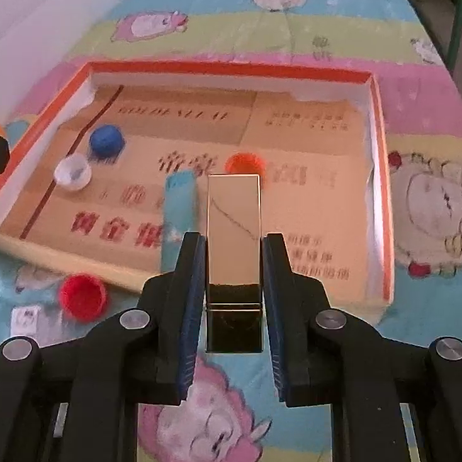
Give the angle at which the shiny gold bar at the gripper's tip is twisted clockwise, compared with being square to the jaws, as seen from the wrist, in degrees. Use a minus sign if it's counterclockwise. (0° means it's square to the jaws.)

1

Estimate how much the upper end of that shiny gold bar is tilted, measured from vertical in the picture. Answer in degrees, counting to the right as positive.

1

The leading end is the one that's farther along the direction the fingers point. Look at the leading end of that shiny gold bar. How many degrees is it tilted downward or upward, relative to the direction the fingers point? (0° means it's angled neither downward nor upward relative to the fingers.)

49 deg upward

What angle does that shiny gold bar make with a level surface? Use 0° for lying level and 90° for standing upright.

22 deg

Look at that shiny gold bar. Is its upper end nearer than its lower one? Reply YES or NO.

NO

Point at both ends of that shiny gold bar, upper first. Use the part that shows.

(235, 174) and (232, 353)

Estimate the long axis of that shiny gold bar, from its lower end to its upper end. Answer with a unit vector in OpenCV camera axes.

[0.02, -0.97, 0.24]

